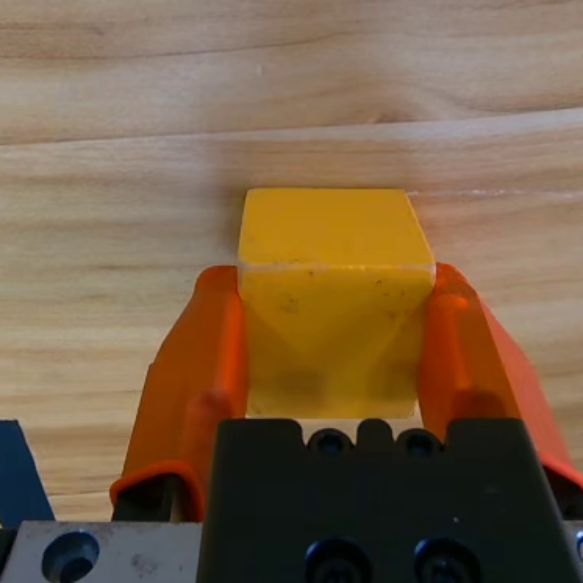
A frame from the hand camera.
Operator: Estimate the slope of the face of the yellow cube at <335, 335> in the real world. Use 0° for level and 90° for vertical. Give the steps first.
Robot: Normal (right, down, forward): (-0.02, 0.56, -0.83)
Up: (-0.01, 0.54, -0.84)
Result: 2 degrees
